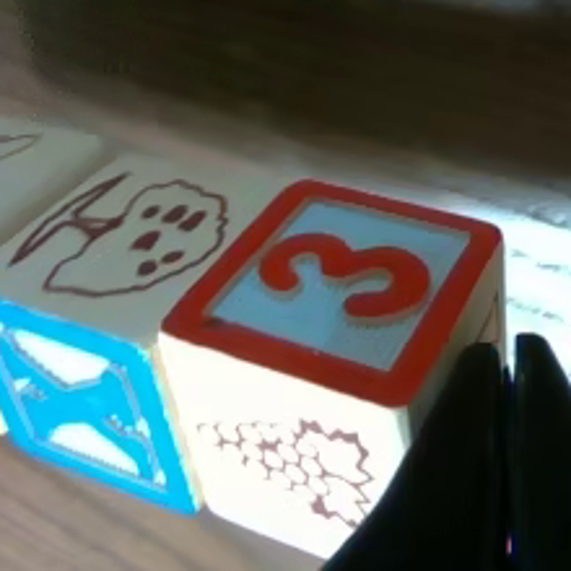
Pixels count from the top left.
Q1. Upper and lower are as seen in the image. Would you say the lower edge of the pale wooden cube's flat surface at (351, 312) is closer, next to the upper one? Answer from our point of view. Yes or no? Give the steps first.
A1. Normal (right, down, forward): (-0.18, -0.71, -0.68)
Result: yes

